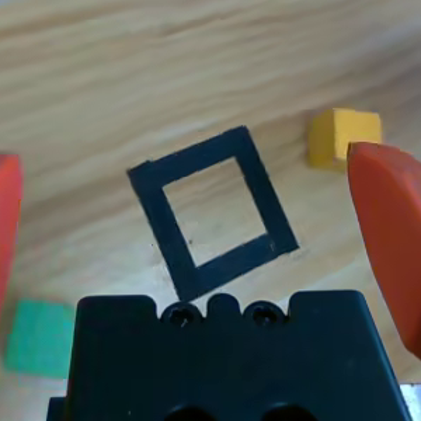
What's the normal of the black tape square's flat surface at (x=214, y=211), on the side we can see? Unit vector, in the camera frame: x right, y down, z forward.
(0.32, -0.12, -0.94)
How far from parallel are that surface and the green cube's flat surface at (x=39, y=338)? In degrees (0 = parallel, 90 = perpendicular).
2°
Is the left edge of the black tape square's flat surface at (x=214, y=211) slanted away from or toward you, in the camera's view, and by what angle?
toward me by 19°
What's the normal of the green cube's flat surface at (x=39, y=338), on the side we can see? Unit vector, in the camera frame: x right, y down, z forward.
(0.30, -0.13, -0.95)
